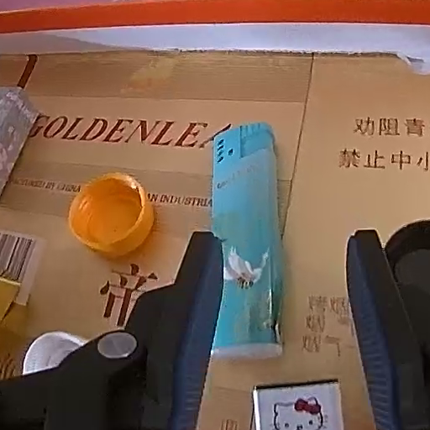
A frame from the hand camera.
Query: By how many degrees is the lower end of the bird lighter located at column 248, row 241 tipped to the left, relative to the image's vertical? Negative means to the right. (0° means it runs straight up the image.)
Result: -4
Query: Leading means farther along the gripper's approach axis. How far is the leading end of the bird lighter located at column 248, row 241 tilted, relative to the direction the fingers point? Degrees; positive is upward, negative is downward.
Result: 36
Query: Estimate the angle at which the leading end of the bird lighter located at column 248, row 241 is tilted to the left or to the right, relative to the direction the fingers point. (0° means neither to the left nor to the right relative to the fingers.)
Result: Left by 7 degrees
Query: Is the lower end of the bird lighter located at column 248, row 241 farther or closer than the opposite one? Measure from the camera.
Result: Closer
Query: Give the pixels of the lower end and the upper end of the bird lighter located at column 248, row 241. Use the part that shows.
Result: column 257, row 358 and column 240, row 123
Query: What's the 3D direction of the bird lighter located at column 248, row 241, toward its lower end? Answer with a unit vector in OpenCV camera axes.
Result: x=0.02, y=0.88, z=-0.48
